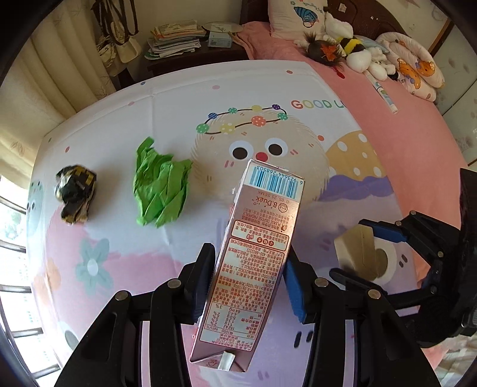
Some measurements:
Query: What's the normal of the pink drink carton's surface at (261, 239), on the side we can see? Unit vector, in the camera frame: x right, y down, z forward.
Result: (0.06, -0.27, -0.96)
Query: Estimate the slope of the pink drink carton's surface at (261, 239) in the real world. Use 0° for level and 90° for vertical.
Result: 5°
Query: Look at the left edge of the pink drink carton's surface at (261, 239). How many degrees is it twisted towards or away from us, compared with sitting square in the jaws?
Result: 5° towards
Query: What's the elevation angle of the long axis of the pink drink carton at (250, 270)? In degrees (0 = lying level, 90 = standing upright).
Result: 3°
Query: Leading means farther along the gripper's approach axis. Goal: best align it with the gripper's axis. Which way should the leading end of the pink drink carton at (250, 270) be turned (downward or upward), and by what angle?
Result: turn it 59° down
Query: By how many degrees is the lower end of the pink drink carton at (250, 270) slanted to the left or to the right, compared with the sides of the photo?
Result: 16° left
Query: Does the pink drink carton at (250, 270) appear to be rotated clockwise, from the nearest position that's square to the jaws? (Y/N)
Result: Y
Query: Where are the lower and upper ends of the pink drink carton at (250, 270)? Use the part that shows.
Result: (219, 371) and (276, 165)
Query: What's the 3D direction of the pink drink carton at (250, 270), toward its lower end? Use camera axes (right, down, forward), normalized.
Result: (-0.27, 0.91, -0.30)
